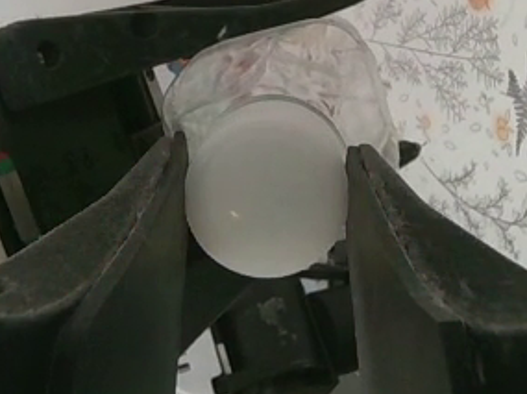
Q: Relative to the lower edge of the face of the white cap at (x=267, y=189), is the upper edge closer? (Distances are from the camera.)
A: Yes.
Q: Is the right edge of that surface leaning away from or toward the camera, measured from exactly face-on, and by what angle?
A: 3° toward.
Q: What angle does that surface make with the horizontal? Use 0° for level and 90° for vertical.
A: 64°.
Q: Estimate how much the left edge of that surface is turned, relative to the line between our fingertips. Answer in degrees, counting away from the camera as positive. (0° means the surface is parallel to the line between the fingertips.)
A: 2
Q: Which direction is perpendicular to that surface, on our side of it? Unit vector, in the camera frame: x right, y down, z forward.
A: x=-0.06, y=0.42, z=-0.91
